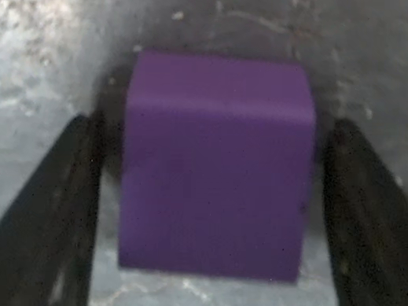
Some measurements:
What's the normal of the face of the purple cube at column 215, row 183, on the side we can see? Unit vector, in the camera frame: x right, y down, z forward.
x=-0.04, y=0.57, z=-0.82
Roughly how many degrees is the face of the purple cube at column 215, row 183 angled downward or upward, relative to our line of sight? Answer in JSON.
{"direction": "down", "degrees": 37}
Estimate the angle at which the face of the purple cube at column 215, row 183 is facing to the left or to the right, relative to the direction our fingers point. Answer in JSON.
{"direction": "left", "degrees": 2}
